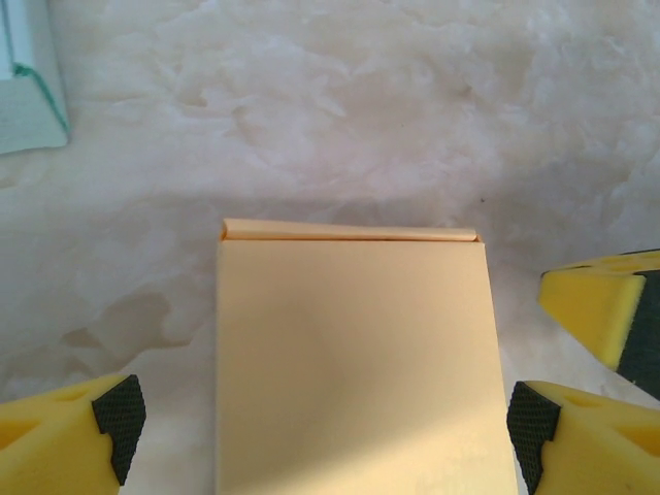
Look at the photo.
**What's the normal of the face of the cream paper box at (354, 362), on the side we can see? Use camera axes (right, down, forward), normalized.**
x=0.27, y=-0.22, z=-0.94

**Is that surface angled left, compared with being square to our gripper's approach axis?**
No

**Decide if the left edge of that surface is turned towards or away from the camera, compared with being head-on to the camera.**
Towards

